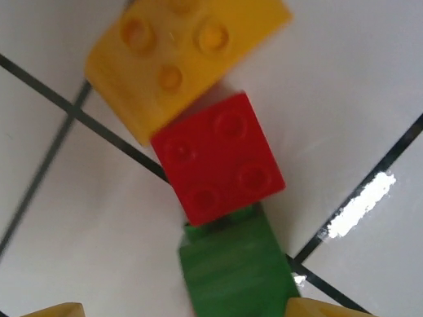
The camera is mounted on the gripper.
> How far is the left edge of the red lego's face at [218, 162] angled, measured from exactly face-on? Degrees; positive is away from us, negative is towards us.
0
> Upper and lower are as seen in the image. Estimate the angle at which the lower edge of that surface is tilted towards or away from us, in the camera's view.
Away from us by 4°
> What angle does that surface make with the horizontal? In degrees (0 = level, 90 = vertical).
5°
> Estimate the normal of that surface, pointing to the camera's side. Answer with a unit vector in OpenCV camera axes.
(-0.02, 0.05, -1.00)
